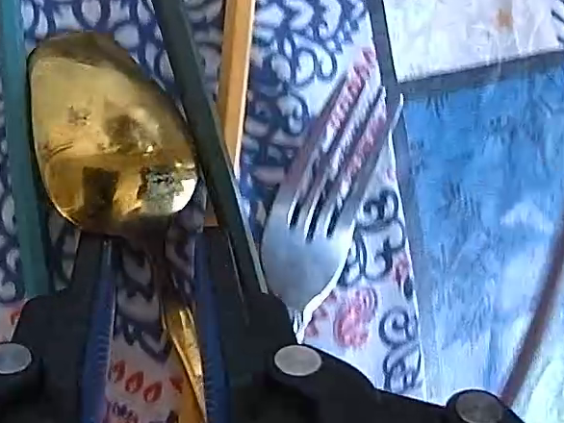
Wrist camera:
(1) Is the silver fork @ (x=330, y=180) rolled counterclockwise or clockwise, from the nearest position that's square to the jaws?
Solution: Clockwise
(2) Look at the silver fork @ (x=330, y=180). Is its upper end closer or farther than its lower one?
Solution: Farther
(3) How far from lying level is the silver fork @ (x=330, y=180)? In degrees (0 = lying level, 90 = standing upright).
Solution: 1°
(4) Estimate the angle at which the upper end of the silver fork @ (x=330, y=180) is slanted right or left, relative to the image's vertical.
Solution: Right by 20°
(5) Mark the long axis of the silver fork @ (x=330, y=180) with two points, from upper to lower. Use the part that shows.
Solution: (x=374, y=48) and (x=279, y=309)
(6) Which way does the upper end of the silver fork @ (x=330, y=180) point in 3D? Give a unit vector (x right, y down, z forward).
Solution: (0.36, -0.92, 0.16)
